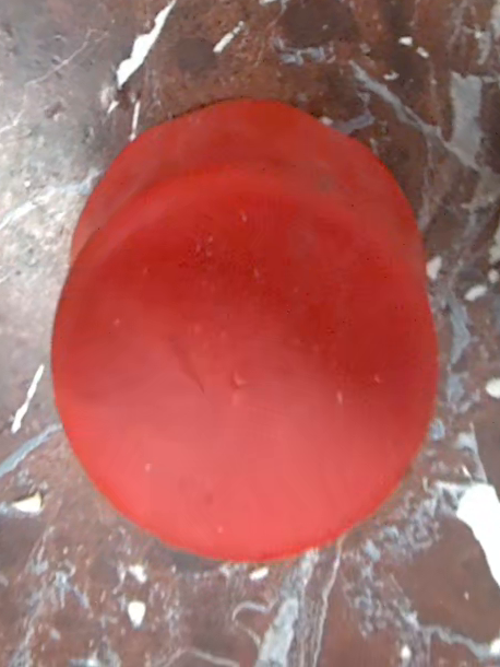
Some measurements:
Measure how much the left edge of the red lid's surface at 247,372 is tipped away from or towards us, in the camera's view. Away by 4 degrees
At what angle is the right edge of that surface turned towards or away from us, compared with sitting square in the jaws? Towards by 2 degrees
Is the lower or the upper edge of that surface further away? Lower
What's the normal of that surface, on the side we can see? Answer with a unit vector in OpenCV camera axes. x=-0.06, y=0.48, z=-0.87
